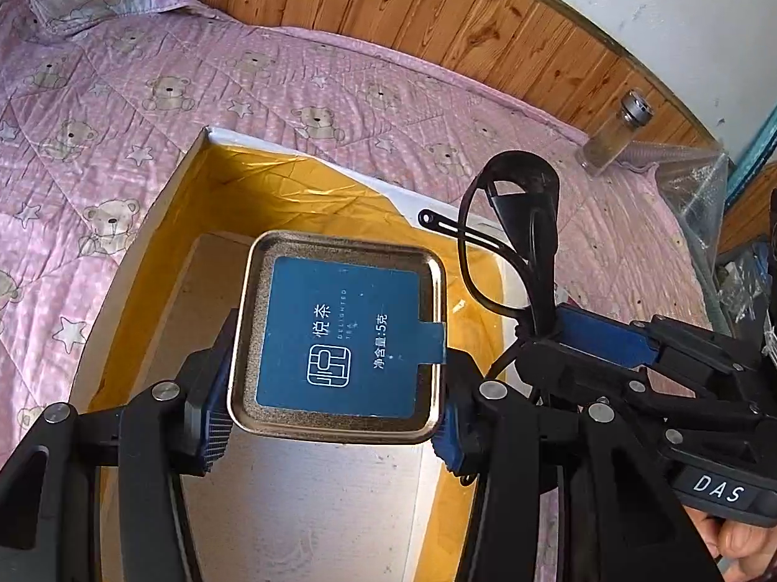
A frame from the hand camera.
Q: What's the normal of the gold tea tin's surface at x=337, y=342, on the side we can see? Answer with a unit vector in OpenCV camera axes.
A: [0.19, -0.24, -0.95]
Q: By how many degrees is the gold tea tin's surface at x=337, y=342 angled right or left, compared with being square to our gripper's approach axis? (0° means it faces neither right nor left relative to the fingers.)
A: right by 2 deg
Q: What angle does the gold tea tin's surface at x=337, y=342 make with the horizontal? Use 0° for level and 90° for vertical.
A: 18 deg
